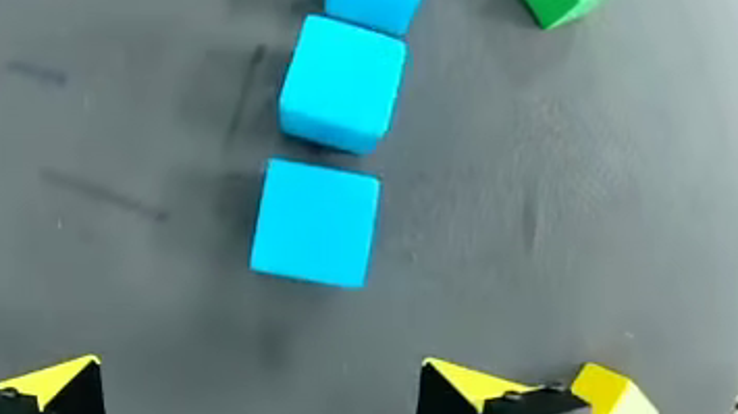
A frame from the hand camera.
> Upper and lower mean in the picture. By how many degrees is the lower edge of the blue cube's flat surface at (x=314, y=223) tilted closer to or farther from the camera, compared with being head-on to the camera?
2 deg closer to the camera
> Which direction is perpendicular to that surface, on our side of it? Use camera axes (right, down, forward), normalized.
(0.18, -0.07, -0.98)
